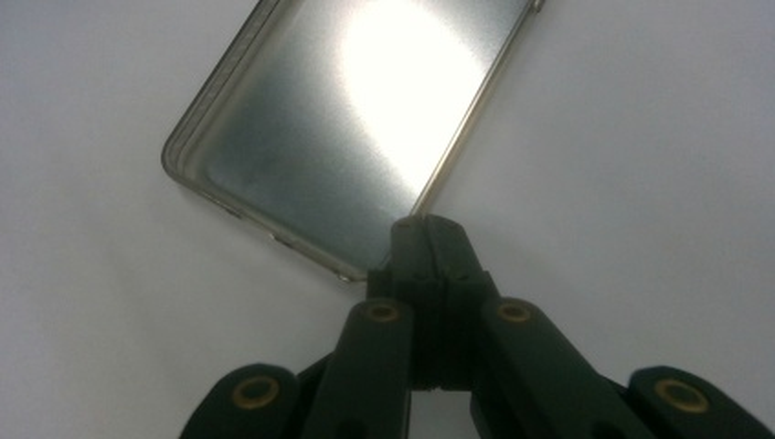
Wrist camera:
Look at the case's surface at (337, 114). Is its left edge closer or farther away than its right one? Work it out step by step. Normal (right, down, forward): x=-0.11, y=-0.20, z=-0.97
Result: Farther away
